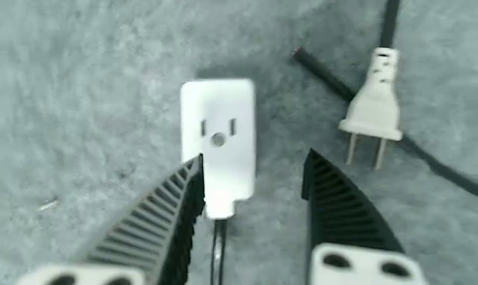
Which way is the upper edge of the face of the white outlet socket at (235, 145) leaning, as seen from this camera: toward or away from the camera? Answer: toward the camera
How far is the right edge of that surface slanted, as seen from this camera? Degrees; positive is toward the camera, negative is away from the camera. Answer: -1
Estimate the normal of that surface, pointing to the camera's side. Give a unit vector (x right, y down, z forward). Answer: [0.02, 0.31, -0.95]
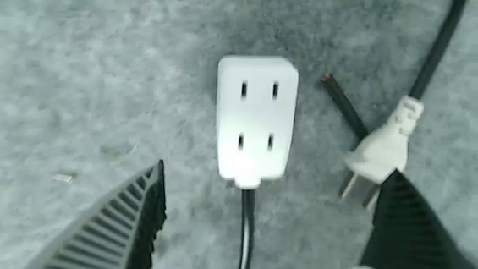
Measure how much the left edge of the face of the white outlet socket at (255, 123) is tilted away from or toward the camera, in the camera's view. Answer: 7 degrees toward the camera
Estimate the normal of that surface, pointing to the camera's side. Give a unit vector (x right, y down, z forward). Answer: [0.07, 0.40, -0.92]
